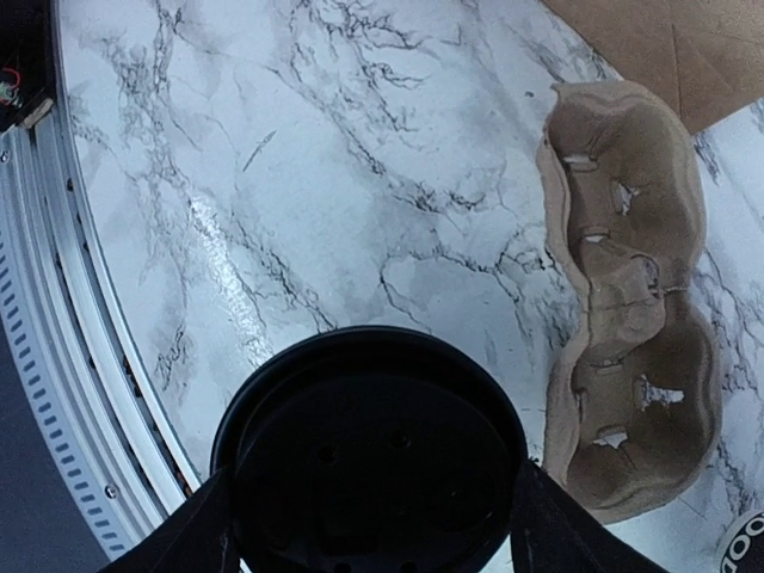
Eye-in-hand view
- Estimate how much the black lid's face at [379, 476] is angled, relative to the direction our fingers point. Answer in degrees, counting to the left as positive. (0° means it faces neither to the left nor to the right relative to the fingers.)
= -4
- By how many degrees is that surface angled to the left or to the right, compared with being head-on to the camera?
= To the right by 5 deg.
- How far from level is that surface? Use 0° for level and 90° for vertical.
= 8 deg.
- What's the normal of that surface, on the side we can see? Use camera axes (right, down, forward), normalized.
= [0.09, -0.02, -1.00]
